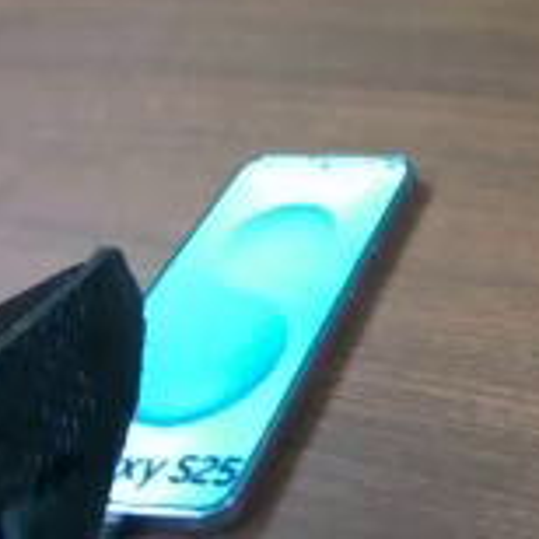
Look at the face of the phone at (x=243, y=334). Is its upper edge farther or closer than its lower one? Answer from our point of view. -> farther
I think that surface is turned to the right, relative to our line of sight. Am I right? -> no
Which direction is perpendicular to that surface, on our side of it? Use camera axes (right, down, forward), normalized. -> [-0.29, -0.75, -0.60]
